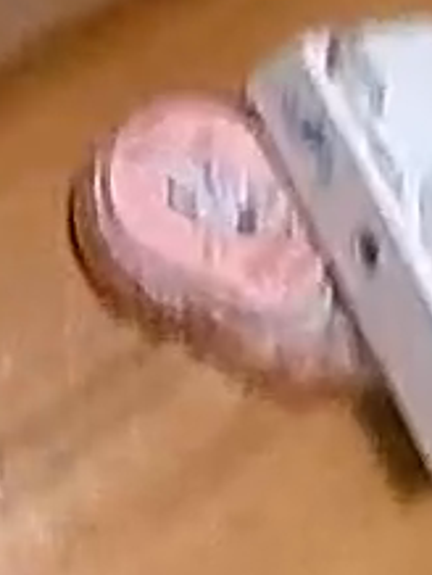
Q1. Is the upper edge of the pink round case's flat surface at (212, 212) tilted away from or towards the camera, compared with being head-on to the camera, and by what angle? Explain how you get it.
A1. Normal (right, down, forward): x=0.28, y=-0.36, z=-0.89
Result: Away by 24 degrees.

